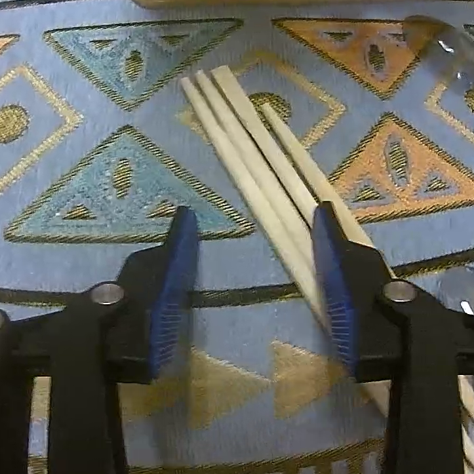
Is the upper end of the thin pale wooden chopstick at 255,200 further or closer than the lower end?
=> Further.
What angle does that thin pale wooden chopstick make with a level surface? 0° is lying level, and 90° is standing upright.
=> 1°.
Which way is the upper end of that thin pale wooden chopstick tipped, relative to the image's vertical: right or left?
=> Left.
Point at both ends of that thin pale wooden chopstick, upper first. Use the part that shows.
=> 183,77 and 330,321
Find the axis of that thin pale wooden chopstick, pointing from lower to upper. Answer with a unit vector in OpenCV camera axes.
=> x=-0.49, y=-0.86, z=0.14
